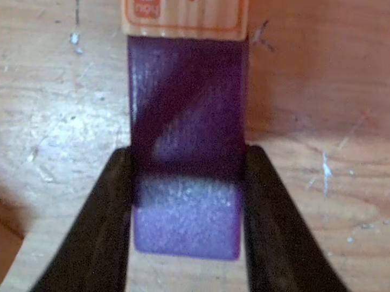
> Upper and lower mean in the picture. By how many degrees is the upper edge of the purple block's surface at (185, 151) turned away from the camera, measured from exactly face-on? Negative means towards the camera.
-37
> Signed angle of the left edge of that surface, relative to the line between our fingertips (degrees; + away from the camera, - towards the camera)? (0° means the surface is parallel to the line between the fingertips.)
4
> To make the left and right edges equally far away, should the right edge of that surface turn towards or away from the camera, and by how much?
Turn it away from the camera by 6 degrees.
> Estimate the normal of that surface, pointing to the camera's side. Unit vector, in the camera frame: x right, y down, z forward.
x=-0.06, y=0.60, z=-0.80
